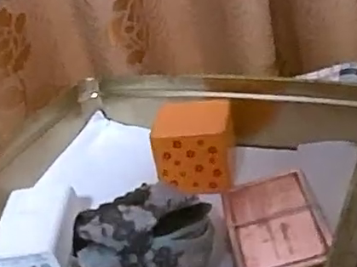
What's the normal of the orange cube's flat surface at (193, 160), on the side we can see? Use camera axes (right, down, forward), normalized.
(-0.16, 0.46, -0.87)
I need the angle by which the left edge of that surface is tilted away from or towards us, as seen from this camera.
Away from us by 9 degrees
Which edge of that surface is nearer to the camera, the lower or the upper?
The upper edge
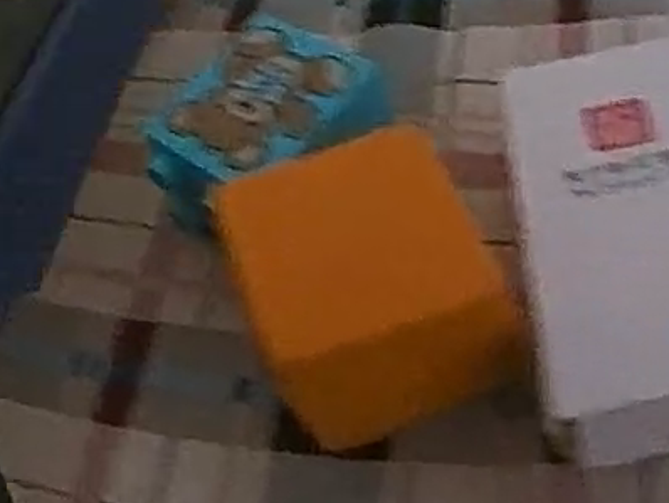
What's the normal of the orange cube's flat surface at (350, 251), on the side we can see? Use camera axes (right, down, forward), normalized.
(-0.20, -0.50, -0.84)
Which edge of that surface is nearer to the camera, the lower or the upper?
The lower edge
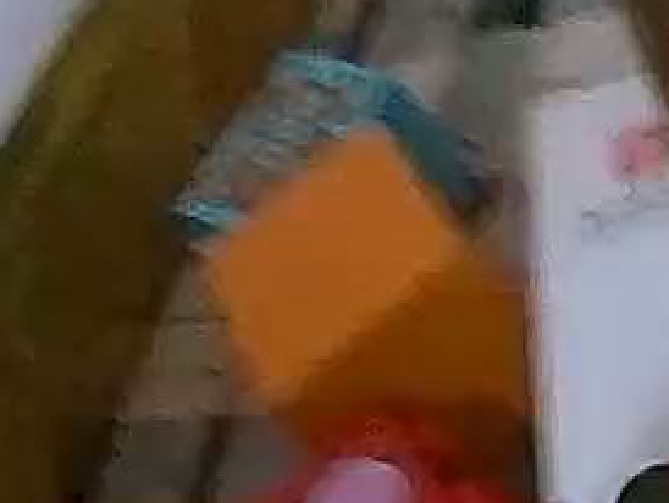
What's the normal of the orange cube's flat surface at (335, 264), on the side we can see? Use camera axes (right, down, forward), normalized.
(-0.57, -0.58, -0.58)
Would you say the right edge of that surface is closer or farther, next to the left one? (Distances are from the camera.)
Closer
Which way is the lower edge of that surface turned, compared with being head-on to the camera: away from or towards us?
Towards us
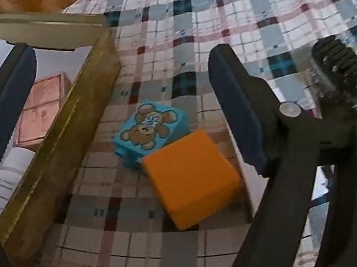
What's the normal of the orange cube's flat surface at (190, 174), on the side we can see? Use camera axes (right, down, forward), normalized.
(-0.17, -0.54, -0.82)
